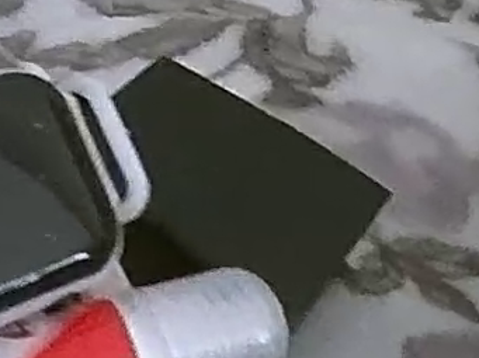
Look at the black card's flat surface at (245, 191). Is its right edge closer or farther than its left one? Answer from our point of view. Farther
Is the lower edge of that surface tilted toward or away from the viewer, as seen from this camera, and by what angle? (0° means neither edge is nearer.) 42 degrees toward
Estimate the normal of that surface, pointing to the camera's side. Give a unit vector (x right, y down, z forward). [0.21, -0.66, -0.72]
